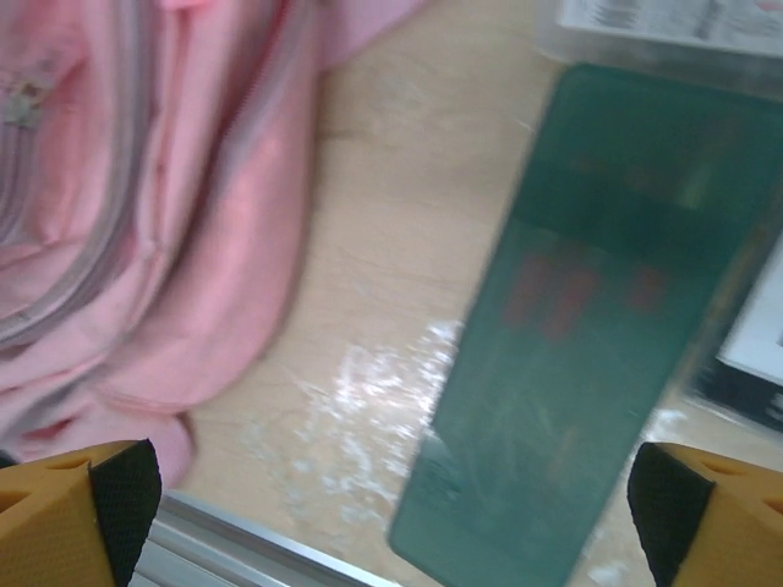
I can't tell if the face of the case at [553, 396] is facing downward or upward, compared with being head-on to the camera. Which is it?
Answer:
Down.
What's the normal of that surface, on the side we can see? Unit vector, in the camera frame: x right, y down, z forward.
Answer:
x=-0.41, y=0.09, z=-0.91
